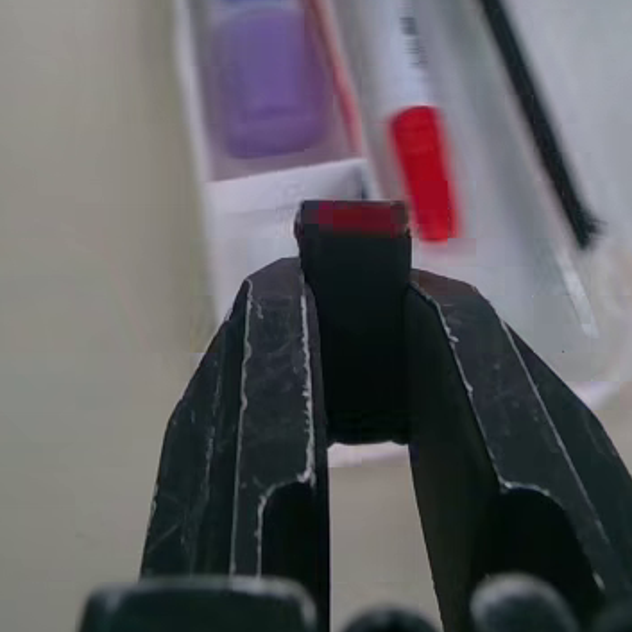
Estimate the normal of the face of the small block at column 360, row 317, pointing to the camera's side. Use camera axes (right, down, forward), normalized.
(0.00, 0.13, -0.99)
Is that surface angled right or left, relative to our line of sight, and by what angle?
Right by 4 degrees.
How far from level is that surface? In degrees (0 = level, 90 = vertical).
23 degrees.
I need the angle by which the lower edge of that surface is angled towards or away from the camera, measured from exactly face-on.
Away by 7 degrees.
